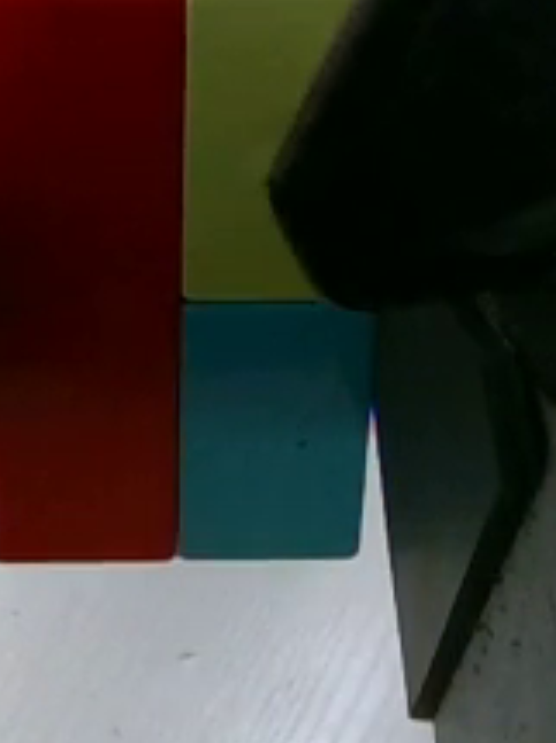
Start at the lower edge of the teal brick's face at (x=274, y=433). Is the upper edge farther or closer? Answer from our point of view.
Closer

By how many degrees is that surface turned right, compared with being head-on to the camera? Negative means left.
8

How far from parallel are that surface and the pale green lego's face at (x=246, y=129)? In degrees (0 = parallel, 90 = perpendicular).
1 degree

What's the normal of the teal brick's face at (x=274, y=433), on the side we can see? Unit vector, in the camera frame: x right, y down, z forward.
[0.12, 0.56, -0.82]

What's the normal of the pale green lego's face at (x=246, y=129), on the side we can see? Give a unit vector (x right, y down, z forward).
[0.11, 0.54, -0.83]

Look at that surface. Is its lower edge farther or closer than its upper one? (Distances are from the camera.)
Farther

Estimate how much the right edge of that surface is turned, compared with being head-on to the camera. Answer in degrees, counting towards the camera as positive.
-6

